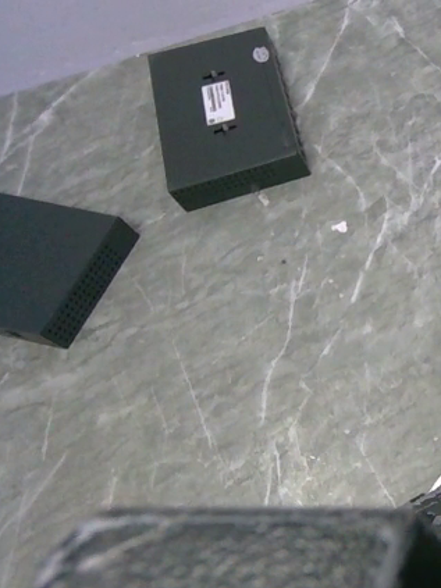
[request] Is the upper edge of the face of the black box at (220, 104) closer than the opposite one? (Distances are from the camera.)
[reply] nope
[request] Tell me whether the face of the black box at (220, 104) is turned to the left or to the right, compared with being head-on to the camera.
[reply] left
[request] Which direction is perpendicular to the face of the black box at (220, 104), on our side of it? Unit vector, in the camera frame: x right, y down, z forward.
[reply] [-0.44, -0.48, -0.76]
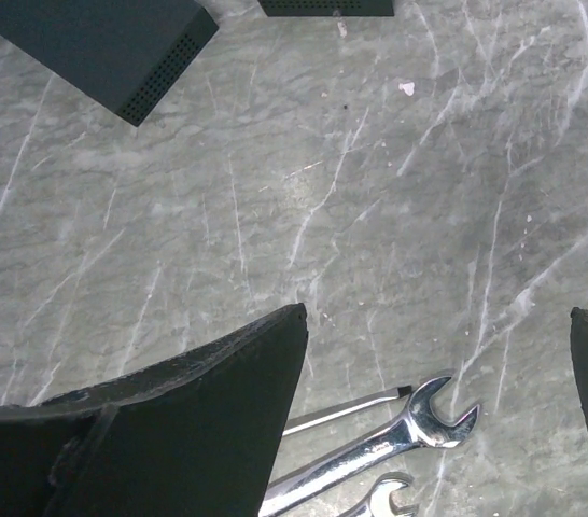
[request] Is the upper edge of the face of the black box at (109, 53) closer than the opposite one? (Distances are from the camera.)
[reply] nope
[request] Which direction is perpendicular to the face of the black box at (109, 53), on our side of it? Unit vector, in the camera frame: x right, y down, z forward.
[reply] [-0.31, -0.11, -0.95]
